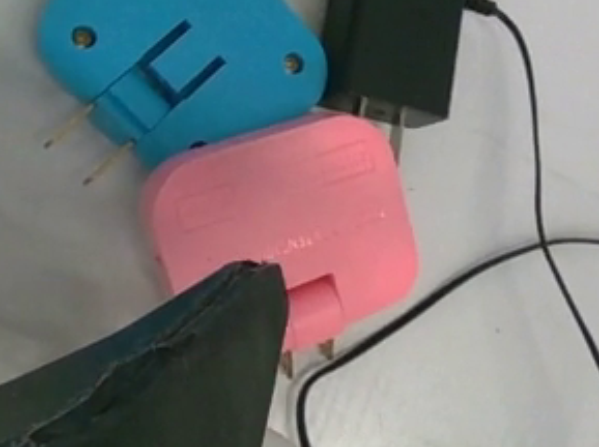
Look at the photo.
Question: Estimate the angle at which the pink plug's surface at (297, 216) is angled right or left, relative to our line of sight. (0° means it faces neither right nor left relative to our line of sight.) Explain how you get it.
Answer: Normal (right, down, forward): x=0.22, y=-0.03, z=-0.97
Result: 13 degrees right.

